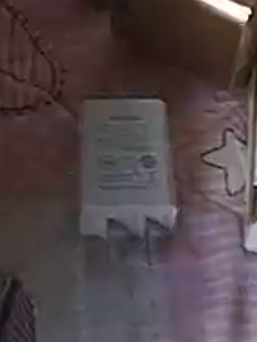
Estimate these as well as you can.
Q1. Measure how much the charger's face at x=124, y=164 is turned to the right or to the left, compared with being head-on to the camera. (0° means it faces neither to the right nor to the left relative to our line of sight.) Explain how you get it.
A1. Normal (right, down, forward): (0.01, -0.52, -0.86)
Result: 0 degrees.

